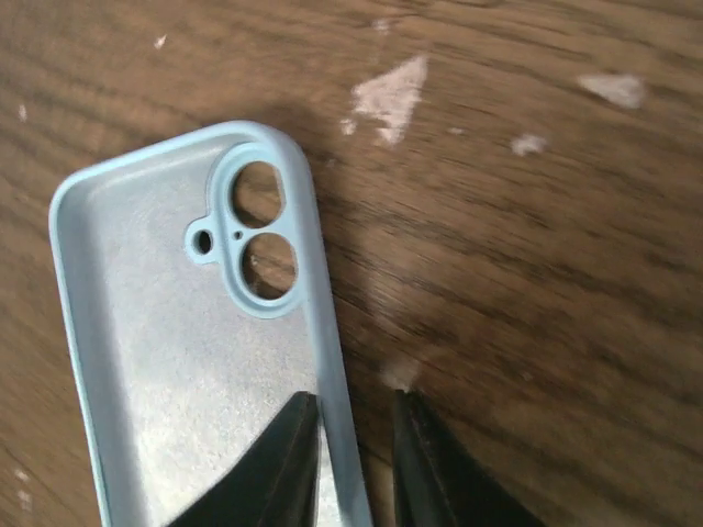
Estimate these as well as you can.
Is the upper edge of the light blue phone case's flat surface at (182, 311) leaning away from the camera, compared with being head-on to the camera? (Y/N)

N

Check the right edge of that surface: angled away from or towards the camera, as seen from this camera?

Towards the camera

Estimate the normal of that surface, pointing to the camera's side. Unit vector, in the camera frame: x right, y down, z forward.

[-0.37, 0.10, -0.92]

